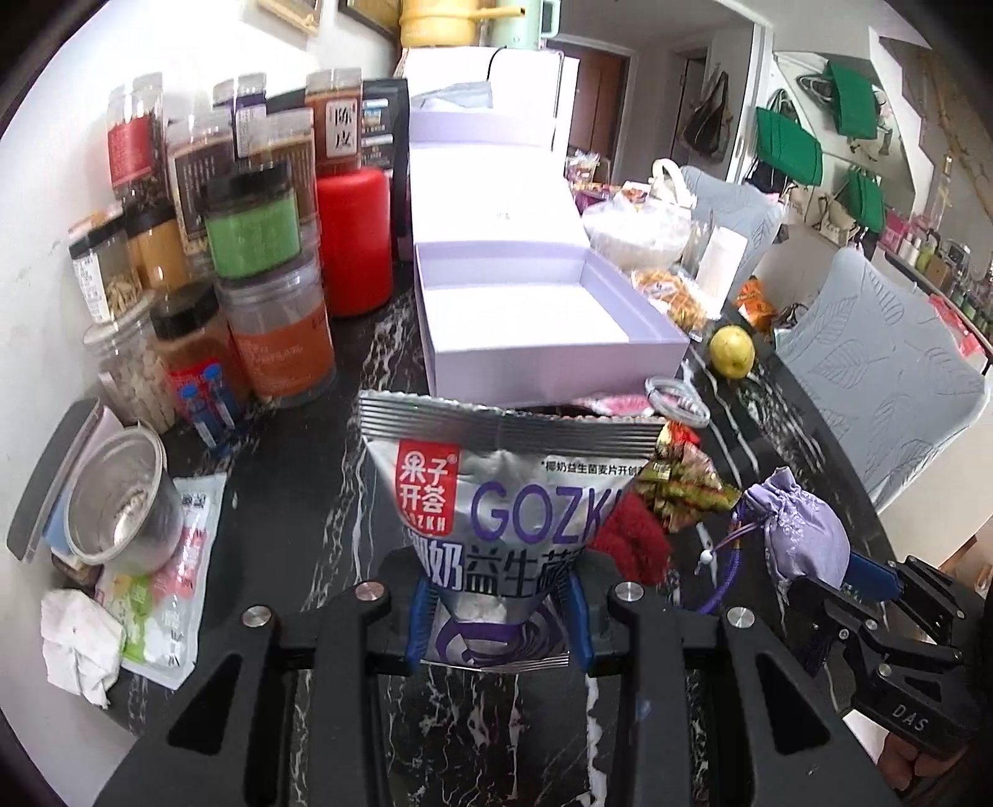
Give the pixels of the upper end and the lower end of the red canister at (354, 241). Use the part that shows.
(355, 169) and (357, 315)
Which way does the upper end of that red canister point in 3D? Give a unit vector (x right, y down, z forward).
(0.13, -0.78, -0.61)
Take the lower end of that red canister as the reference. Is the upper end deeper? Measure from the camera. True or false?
False
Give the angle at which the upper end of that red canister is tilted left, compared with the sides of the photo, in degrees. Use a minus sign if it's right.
1
